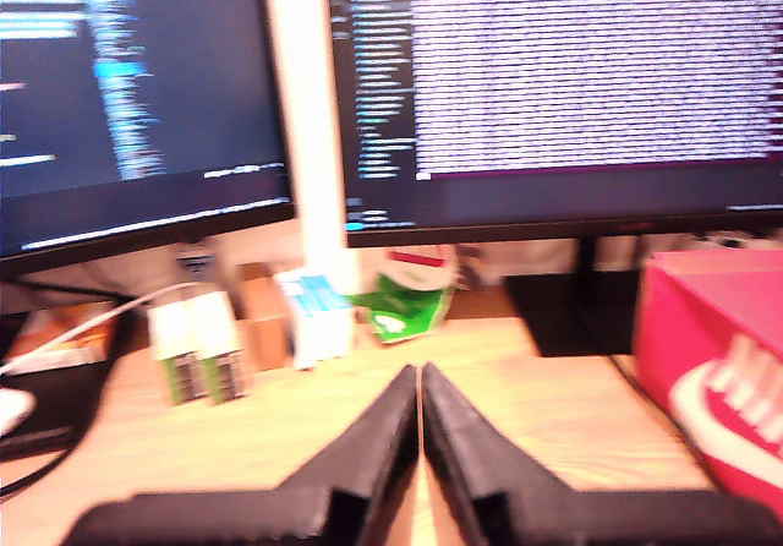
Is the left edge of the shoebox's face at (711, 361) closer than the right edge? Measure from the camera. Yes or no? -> No.
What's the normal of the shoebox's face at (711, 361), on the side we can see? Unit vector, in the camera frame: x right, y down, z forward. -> x=-0.99, y=0.00, z=-0.11
